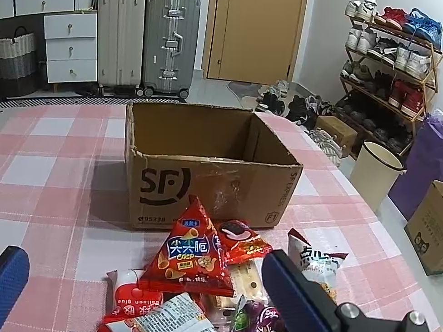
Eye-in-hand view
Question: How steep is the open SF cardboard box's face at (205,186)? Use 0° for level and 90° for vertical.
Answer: 89 degrees

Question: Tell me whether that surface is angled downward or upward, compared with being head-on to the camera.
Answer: down

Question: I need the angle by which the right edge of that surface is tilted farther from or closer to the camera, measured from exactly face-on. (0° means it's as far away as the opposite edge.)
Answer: 13 degrees farther

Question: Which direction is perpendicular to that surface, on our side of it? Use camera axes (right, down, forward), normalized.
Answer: x=0.23, y=0.55, z=-0.81

